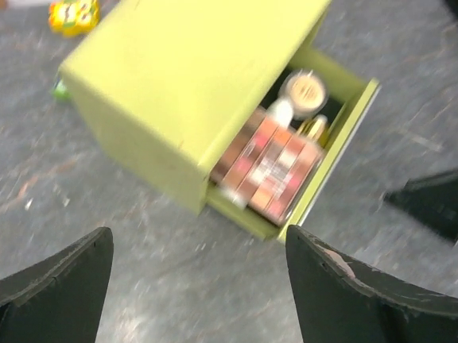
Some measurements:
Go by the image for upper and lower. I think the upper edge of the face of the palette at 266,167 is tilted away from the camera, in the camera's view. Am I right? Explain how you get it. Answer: Normal (right, down, forward): x=0.20, y=-0.30, z=-0.93
Result: yes
